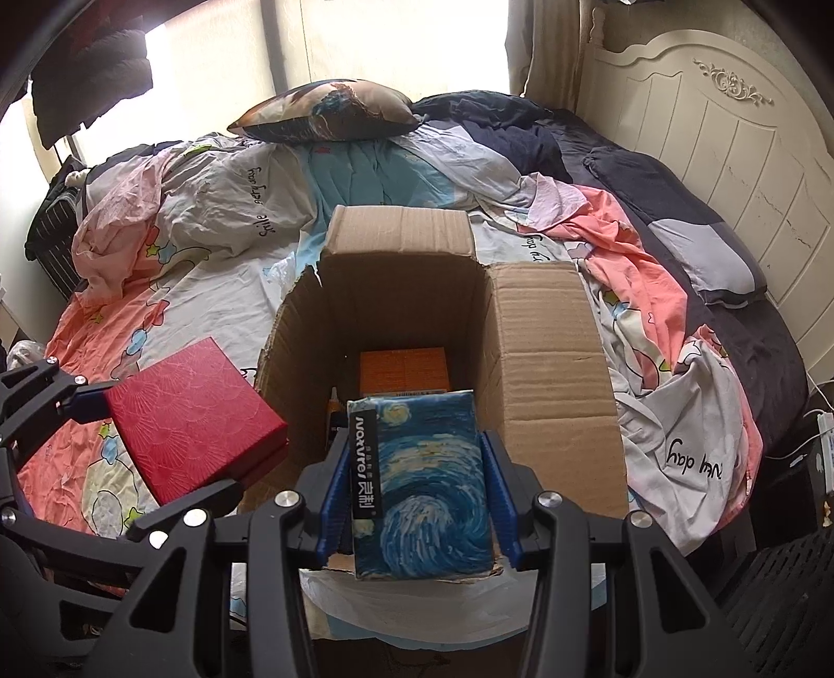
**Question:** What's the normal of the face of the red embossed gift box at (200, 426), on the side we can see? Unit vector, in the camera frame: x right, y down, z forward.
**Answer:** [0.36, -0.72, -0.59]

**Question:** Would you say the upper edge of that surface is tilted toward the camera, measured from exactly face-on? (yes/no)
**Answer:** No

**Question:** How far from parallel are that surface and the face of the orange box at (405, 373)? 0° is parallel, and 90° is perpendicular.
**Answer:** 26°

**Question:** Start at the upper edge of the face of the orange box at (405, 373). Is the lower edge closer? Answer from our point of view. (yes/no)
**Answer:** Yes

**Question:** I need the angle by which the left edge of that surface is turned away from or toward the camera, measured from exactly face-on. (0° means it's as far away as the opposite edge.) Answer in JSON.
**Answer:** {"direction": "away", "degrees": 2}

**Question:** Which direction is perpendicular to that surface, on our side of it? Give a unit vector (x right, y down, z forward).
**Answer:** [-0.01, -0.58, -0.81]

